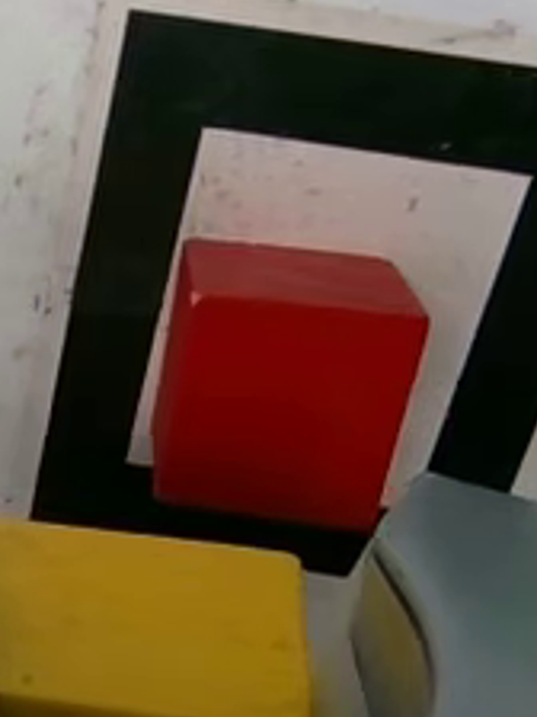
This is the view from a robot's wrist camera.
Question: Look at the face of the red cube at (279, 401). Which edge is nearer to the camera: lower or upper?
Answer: the upper edge

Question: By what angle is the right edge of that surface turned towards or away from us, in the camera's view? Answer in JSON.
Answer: {"direction": "away", "degrees": 7}

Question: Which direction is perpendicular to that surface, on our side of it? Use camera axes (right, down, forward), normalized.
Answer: (0.11, 0.37, -0.92)

